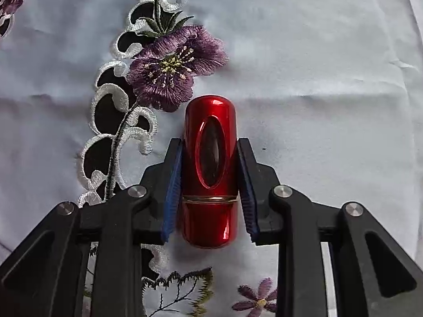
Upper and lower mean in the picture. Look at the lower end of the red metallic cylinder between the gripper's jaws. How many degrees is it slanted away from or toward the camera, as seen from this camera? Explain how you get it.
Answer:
Ends: lower (x=210, y=247); upper (x=209, y=95)
Axis, upper to lower (right, down, forward): [0.01, 1.00, 0.02]
Result: 5° away
